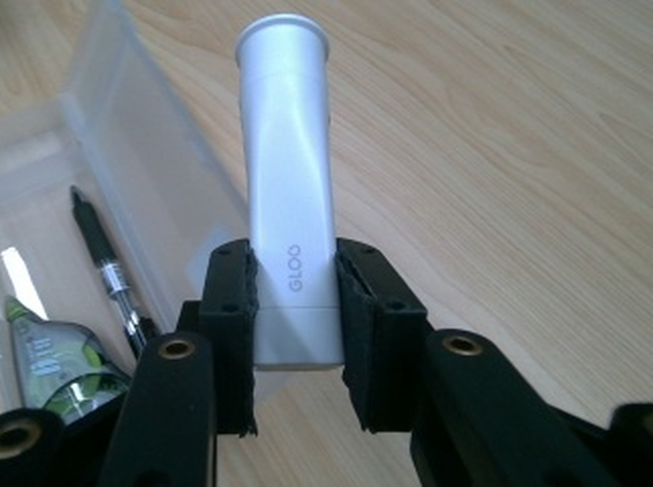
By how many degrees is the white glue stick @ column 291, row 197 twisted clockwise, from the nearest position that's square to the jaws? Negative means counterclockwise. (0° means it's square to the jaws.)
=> -4
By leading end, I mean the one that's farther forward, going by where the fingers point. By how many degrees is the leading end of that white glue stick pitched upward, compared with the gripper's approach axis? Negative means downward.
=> 58
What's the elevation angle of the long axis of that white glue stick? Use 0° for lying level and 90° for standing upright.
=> 13 degrees
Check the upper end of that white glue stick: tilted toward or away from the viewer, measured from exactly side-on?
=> away from the viewer
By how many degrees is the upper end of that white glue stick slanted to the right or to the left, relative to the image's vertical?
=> 4 degrees to the left
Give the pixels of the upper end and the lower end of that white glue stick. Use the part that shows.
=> column 276, row 14 and column 303, row 368
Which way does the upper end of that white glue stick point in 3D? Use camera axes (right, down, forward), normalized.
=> (-0.09, -0.97, 0.24)
